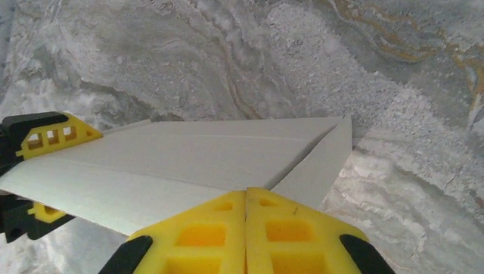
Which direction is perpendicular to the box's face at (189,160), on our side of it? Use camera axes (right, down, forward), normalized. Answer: [-0.13, -0.96, -0.25]
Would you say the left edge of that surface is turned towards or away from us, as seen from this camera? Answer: Away.
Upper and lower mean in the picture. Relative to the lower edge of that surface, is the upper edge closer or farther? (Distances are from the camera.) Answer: Farther.
